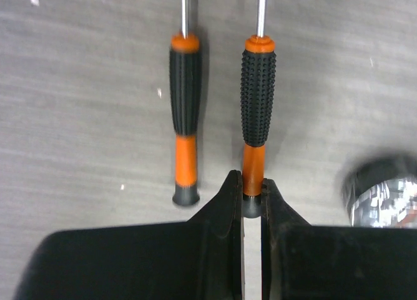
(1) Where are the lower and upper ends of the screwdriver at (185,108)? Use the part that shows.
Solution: (186,206) and (185,0)
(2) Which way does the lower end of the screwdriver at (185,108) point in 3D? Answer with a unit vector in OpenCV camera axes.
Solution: (-0.05, 0.80, 0.60)
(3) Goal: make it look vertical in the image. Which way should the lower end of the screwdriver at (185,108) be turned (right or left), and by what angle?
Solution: 0 deg.
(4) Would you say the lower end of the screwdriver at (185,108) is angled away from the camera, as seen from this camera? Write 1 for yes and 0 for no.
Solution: 1
